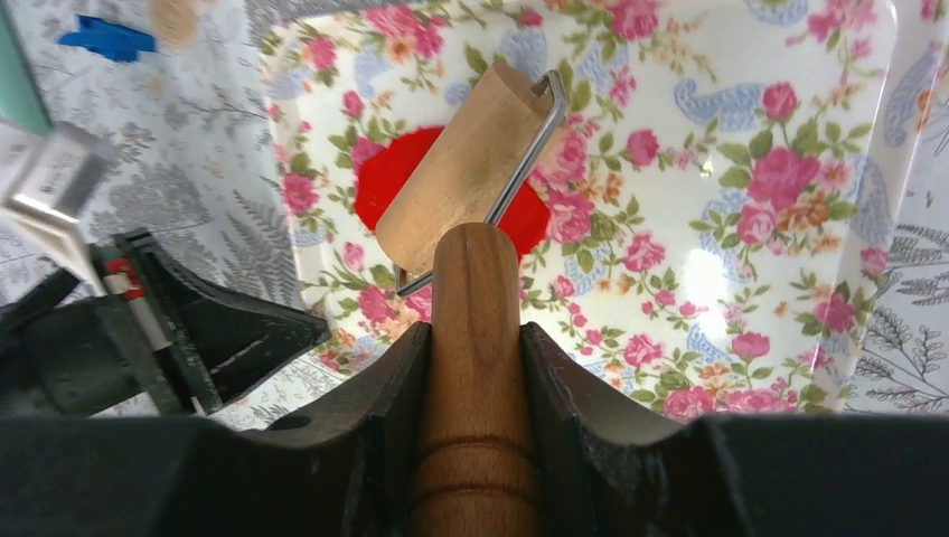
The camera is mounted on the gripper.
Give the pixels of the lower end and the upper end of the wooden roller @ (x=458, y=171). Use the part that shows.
(x=388, y=257) and (x=533, y=81)

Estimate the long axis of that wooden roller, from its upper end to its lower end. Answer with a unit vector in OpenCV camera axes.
(-0.61, 0.62, 0.50)

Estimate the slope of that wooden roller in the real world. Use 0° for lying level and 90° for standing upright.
1 degree

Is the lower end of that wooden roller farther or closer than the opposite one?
farther

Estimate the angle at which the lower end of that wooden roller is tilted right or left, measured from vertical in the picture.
left by 39 degrees

